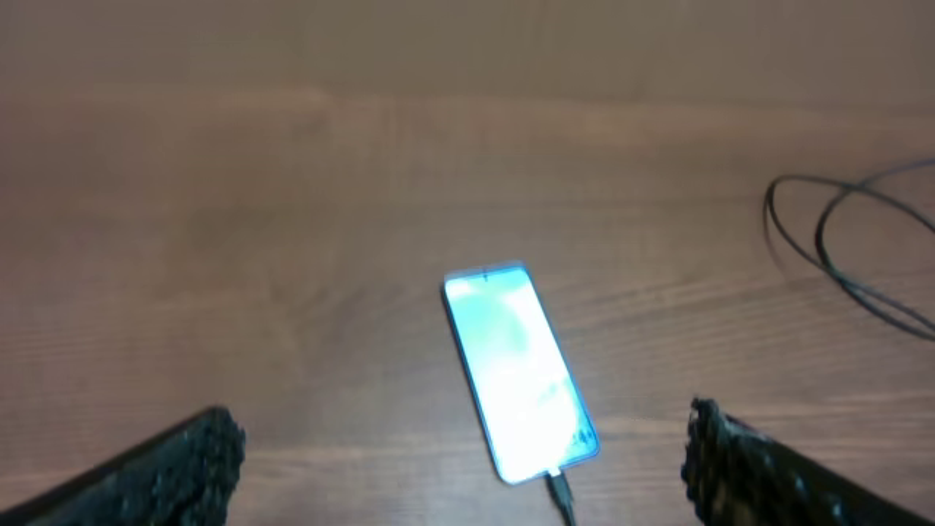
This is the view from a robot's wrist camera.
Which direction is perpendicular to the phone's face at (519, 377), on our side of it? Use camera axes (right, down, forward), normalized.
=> (0.10, -0.54, -0.84)
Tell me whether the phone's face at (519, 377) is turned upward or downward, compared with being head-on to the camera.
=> Up
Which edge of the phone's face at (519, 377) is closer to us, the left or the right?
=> Left
